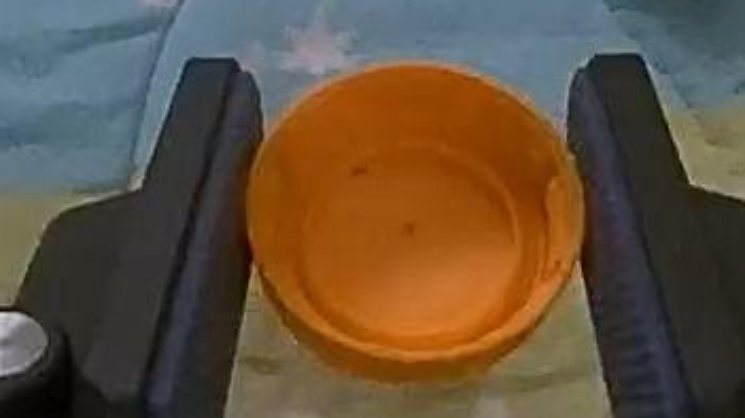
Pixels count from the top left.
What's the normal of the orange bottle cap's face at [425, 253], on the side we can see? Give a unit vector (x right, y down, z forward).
x=0.05, y=-0.35, z=-0.94
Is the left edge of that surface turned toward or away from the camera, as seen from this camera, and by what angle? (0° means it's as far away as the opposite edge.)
toward the camera by 5 deg
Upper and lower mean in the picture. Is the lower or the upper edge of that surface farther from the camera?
the upper edge
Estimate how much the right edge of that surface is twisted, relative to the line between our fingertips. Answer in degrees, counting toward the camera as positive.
-4
